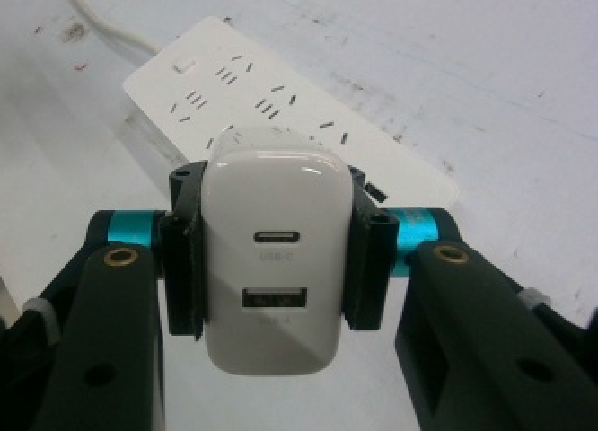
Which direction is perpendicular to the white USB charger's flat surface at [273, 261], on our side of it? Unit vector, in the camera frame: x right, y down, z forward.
(0.14, 0.29, -0.95)
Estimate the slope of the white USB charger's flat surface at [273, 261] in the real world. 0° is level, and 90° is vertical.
45°
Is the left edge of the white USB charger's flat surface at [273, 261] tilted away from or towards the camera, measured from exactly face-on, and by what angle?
5° towards
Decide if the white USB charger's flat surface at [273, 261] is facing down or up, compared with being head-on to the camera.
down
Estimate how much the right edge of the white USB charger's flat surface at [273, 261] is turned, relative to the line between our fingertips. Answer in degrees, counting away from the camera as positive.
-2
